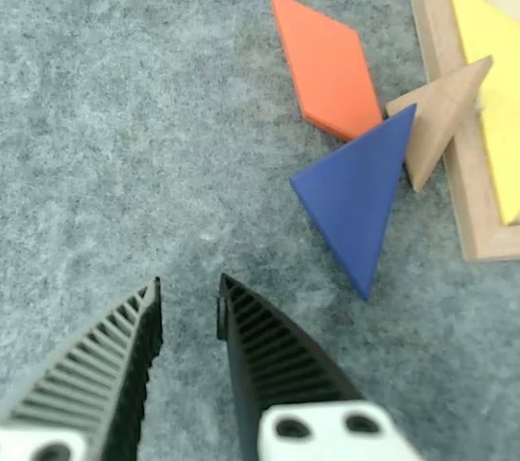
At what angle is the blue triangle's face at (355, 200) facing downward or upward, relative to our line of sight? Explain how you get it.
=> Normal (right, down, forward): x=-0.07, y=-0.06, z=-1.00
Result: 7 degrees up
